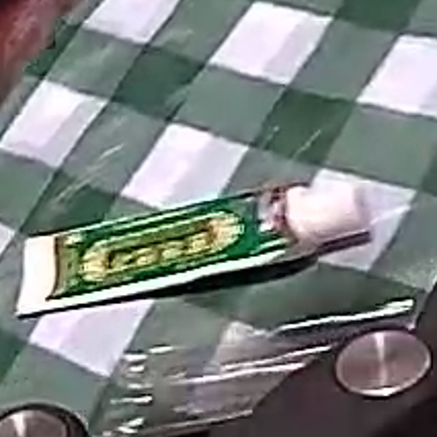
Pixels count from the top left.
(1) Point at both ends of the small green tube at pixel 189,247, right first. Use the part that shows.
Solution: 371,206 and 9,282
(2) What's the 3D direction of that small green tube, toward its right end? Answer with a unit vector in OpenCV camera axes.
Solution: (0.89, -0.22, -0.40)
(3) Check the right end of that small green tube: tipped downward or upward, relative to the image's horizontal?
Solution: Up.
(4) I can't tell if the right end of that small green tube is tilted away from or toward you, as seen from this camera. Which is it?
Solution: Toward.
